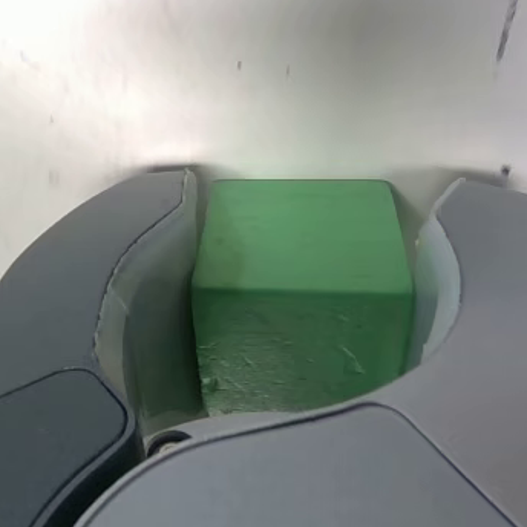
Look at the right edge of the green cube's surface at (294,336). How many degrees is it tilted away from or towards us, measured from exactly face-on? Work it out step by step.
Normal (right, down, forward): x=-0.08, y=0.51, z=-0.86
Result: 3 degrees towards us.
